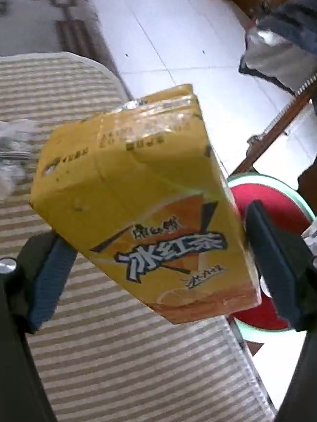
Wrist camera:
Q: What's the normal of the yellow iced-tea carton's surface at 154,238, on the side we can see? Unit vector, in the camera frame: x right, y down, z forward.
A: (0.02, 0.76, -0.65)
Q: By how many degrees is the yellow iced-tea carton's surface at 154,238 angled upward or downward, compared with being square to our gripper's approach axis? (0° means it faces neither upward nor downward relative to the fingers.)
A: down by 19°
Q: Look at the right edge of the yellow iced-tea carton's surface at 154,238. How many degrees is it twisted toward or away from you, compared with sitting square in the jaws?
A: away by 2°
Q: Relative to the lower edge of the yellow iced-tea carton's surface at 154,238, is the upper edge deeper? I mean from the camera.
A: no
